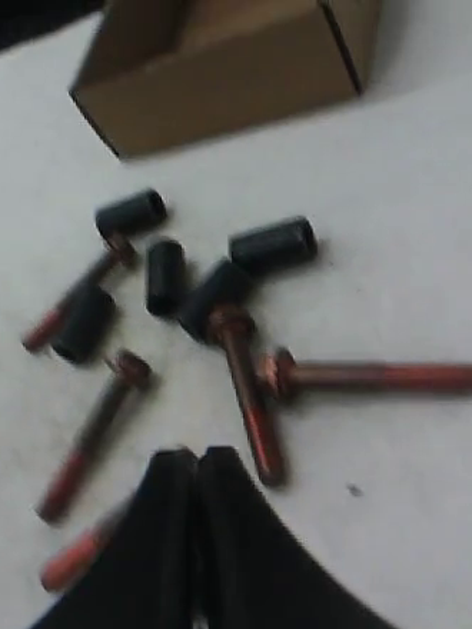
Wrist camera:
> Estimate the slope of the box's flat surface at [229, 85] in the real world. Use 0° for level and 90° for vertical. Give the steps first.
Normal (right, down, forward): x=-0.21, y=0.79, z=-0.58
Up: x=-0.43, y=-0.57, z=-0.70
Result: 87°
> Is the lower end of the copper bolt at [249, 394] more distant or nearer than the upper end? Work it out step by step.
Ends: lower [276, 486]; upper [224, 305]
Axis, upper to lower (right, down, forward): x=0.20, y=0.69, z=-0.70
Result: nearer
